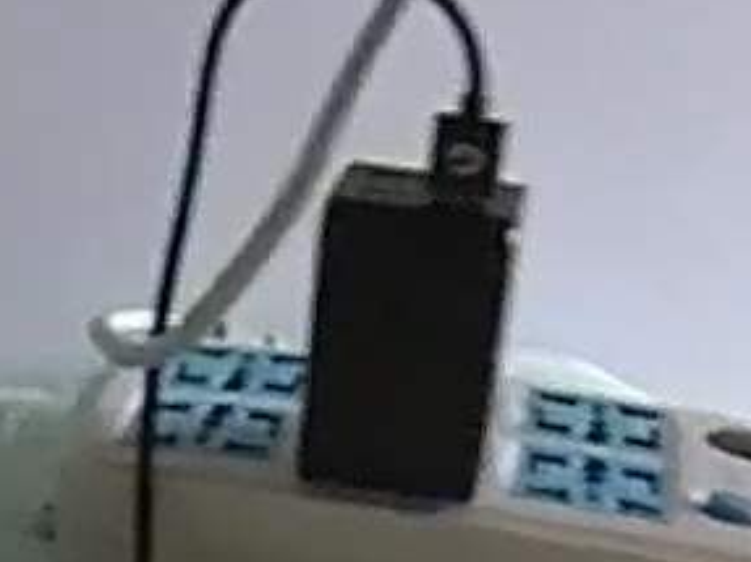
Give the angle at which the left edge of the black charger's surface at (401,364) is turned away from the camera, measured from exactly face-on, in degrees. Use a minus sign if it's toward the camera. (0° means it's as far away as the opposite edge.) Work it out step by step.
Normal (right, down, forward): [-0.07, 0.33, -0.94]
Result: 4
